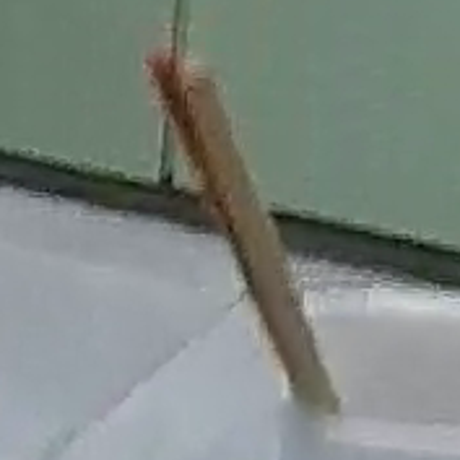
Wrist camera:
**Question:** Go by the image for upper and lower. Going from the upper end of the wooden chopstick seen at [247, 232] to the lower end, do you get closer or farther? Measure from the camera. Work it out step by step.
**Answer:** Ends: lower [327, 417]; upper [170, 47]
Axis, upper to lower (right, down, forward): (0.32, 0.73, 0.60)
Result: farther

